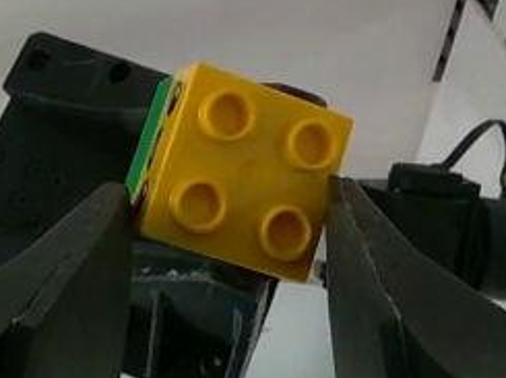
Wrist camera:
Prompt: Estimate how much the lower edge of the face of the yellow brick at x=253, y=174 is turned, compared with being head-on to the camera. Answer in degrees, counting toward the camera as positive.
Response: -2

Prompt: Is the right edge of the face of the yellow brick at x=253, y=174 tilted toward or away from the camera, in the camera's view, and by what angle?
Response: Away from the camera by 7 deg

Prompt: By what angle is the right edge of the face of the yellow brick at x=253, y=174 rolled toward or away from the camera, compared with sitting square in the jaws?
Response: Away from the camera by 8 deg

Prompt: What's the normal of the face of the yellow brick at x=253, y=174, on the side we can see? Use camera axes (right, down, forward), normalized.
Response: x=0.13, y=0.05, z=-0.99

